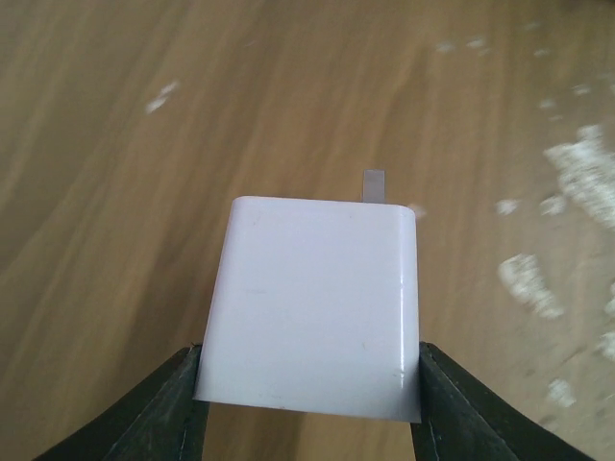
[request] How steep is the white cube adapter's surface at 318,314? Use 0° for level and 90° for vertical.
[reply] 9°
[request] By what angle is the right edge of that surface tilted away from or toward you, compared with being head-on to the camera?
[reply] 1° toward
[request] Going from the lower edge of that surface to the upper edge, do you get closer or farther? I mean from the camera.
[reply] farther
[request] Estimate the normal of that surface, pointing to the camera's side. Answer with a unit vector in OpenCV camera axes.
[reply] x=-0.04, y=-0.42, z=-0.91
